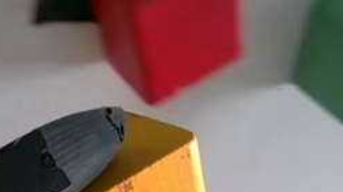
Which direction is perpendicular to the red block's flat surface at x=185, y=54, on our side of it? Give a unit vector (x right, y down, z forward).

(0.42, 0.49, -0.77)

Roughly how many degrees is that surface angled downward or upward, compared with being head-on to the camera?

downward by 29 deg

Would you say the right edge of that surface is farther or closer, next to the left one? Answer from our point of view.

farther

